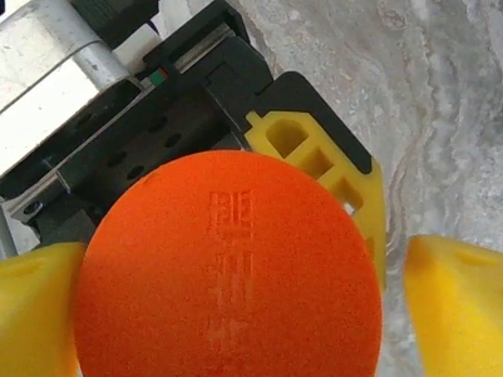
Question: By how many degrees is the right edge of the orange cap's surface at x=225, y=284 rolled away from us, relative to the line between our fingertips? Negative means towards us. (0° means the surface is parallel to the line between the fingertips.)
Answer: 0

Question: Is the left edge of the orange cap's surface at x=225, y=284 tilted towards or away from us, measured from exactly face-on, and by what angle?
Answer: Away from us by 2 degrees.

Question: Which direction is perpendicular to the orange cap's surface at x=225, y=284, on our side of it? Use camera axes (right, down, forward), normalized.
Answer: [0.01, -0.14, -0.99]

